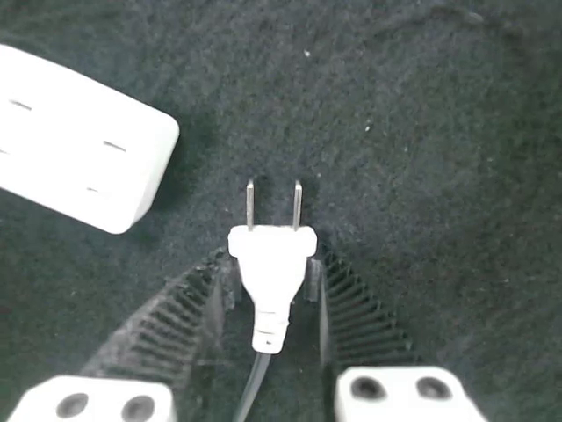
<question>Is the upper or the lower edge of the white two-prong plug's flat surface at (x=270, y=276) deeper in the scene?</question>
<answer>The lower edge</answer>
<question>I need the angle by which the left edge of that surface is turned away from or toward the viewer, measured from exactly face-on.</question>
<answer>3° away from the viewer</answer>
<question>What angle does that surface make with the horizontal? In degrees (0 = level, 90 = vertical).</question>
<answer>9°</answer>
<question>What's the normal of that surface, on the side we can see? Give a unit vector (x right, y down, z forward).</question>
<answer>x=-0.03, y=0.18, z=-0.98</answer>
